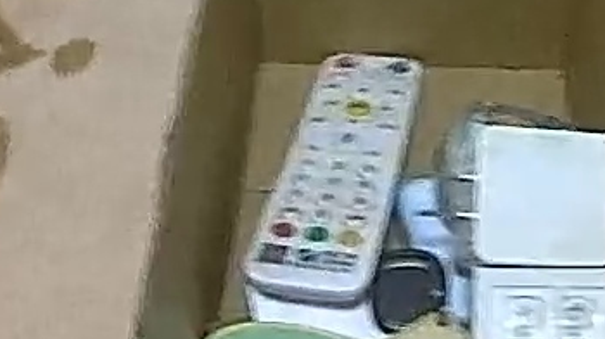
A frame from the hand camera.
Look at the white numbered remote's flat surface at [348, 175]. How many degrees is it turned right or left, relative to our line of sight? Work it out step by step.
Normal (right, down, forward): (-0.04, -0.80, -0.60)
Result: left by 2 degrees
